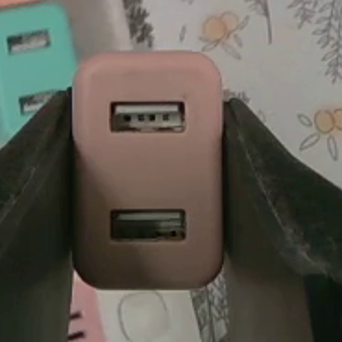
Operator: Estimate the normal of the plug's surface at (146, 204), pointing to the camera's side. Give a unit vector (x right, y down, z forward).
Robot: [0.06, 0.26, -0.96]
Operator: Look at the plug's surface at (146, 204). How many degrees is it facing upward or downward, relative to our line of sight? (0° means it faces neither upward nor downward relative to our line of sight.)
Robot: down by 18°
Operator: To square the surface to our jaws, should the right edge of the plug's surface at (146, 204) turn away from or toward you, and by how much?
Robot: turn it toward me by 3°
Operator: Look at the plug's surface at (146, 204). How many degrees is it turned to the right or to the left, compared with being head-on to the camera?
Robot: right by 1°
